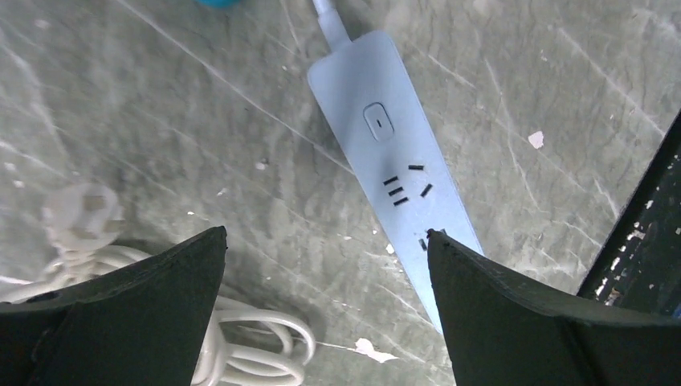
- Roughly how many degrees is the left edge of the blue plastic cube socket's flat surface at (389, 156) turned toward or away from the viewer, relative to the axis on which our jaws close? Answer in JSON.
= {"direction": "toward", "degrees": 1}
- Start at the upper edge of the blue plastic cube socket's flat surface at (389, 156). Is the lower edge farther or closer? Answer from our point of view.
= Farther
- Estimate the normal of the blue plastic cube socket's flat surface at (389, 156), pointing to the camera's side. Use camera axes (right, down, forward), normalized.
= x=0.01, y=0.31, z=-0.95
